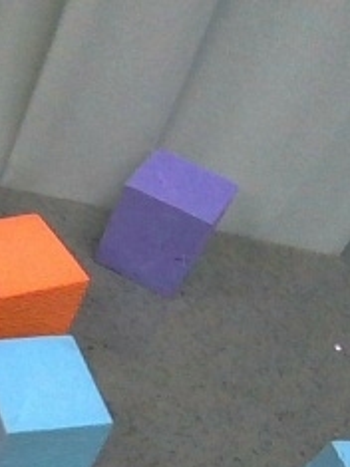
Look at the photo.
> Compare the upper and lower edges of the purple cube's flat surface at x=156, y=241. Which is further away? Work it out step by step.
Normal (right, down, forward): (-0.31, 0.41, -0.86)
Result: Lower
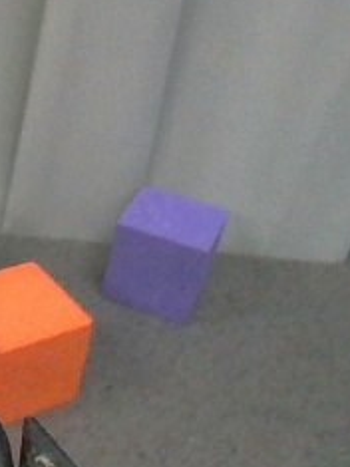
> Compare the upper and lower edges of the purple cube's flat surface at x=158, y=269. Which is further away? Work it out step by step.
Normal (right, down, forward): (-0.28, 0.44, -0.85)
Result: Lower
